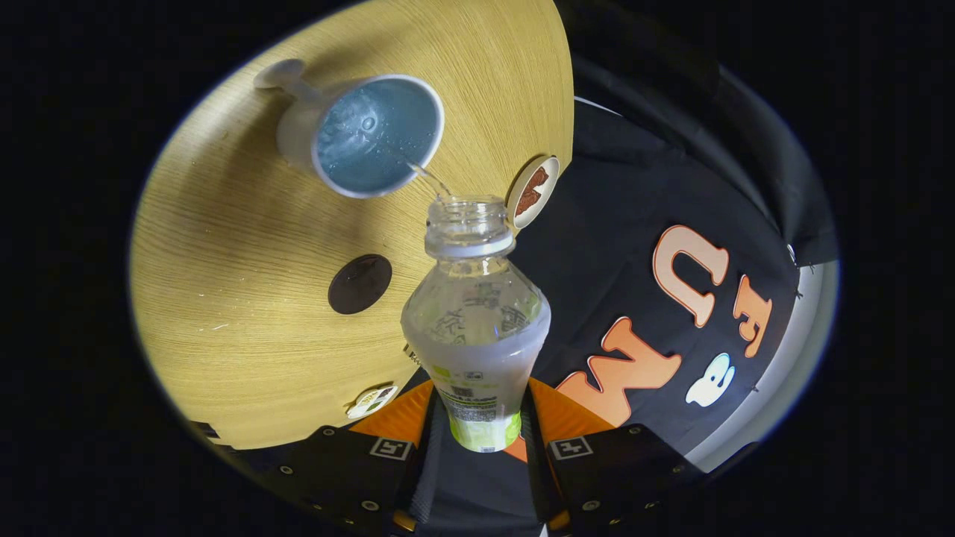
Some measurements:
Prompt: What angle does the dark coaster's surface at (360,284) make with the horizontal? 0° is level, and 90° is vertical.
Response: 2 deg

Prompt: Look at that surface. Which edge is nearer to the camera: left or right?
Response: The left edge

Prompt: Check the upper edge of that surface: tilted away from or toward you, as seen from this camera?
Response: Toward me

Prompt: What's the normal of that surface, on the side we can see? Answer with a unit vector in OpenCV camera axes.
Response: [0.79, 0.55, -0.28]

